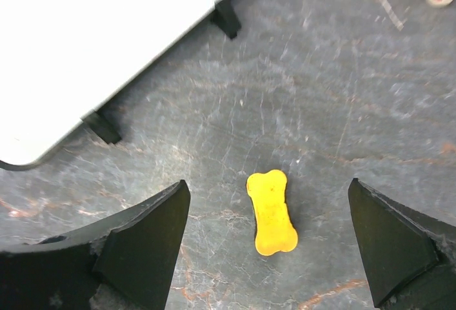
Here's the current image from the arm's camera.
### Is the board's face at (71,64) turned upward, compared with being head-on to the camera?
no

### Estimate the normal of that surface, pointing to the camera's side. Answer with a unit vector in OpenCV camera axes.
(0.40, 0.39, -0.83)

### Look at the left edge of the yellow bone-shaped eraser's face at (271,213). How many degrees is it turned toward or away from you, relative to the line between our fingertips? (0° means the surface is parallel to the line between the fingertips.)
toward by 2°

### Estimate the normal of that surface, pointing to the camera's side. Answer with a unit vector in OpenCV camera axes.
(-0.11, -0.15, -0.98)

